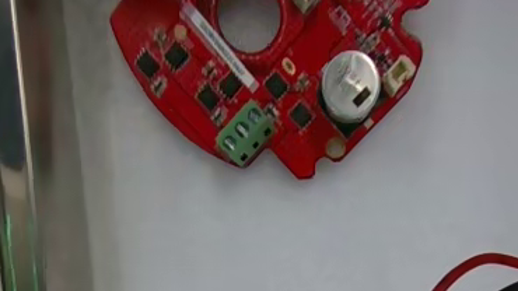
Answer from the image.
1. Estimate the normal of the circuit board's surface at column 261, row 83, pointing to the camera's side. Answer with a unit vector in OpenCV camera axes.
x=-0.11, y=-0.10, z=-0.99
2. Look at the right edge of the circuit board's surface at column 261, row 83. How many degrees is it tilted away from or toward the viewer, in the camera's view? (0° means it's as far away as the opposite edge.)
Toward the viewer by 6°.
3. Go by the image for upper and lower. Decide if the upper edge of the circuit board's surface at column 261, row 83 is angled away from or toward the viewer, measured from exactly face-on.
Away from the viewer.
